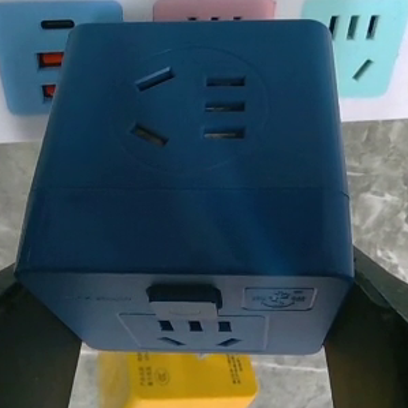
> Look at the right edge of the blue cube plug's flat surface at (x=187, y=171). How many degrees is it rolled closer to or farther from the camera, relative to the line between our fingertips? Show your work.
Normal (right, down, forward): x=-0.05, y=-0.43, z=-0.90
Line between the fingertips: x=1.00, y=0.00, z=-0.05
Result: 0°
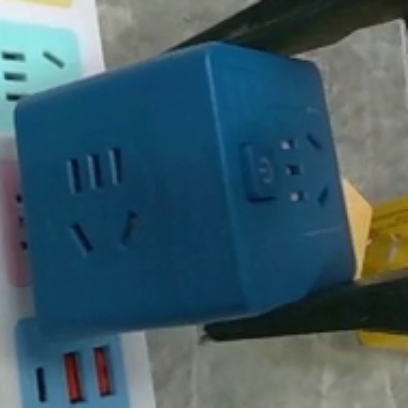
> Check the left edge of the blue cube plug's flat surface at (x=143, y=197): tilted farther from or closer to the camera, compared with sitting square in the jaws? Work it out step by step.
Normal (right, down, forward): x=-0.56, y=0.04, z=-0.83
Line between the fingertips: x=1.00, y=0.02, z=-0.07
Result: farther
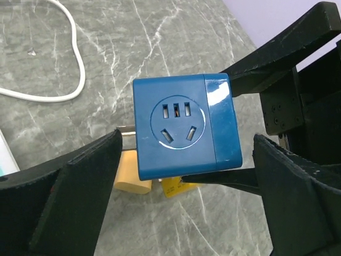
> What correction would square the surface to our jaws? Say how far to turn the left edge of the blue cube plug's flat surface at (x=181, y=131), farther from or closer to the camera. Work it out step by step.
Normal (right, down, forward): x=-0.01, y=-0.19, z=-0.98
Line between the fingertips: x=0.99, y=0.02, z=-0.11
Result: turn it 6° farther from the camera
